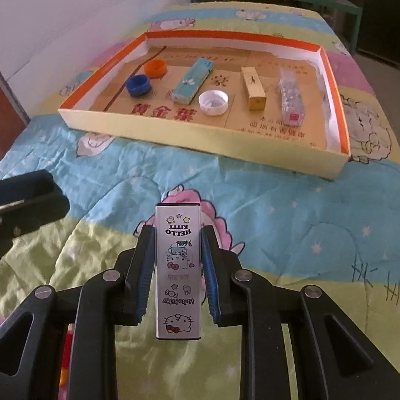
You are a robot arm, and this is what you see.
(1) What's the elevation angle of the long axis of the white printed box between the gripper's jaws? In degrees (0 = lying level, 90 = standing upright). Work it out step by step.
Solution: Ends: lower <178, 339>; upper <178, 203>
Axis, upper to lower (right, down, forward): (0.03, 0.97, -0.25)
Up: (-0.08, -0.49, -0.87)
Result: 15 degrees
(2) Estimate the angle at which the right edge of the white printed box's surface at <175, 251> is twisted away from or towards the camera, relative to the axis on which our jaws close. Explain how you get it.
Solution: Normal (right, down, forward): (-0.01, -0.30, -0.96)
Line between the fingertips: (1.00, 0.00, 0.09)
Result: 5 degrees towards the camera
